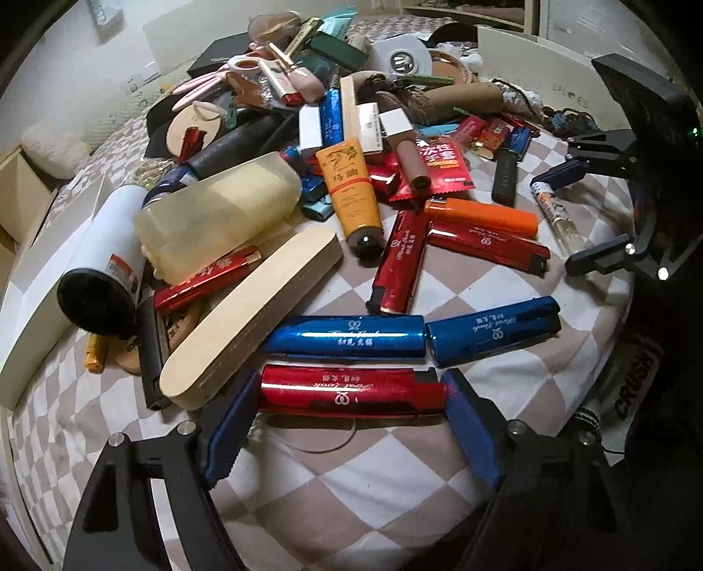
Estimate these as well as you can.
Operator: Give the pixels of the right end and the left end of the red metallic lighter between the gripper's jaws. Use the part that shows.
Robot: (445, 393) and (260, 387)
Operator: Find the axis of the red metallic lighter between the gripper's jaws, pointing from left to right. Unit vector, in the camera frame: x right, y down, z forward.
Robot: (1.00, 0.01, -0.06)
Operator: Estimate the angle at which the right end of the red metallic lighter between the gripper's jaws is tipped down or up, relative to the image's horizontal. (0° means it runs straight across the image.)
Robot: down by 2 deg
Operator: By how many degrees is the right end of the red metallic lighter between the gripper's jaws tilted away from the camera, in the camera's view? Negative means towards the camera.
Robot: -3
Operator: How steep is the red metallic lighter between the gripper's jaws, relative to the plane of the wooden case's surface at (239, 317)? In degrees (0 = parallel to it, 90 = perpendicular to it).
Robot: 10 deg
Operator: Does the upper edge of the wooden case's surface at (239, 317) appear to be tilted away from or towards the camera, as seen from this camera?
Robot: away
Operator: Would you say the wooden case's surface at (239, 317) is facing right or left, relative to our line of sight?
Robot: left
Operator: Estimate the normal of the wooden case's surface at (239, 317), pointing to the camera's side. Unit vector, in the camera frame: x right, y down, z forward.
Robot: (-0.21, -0.72, -0.66)
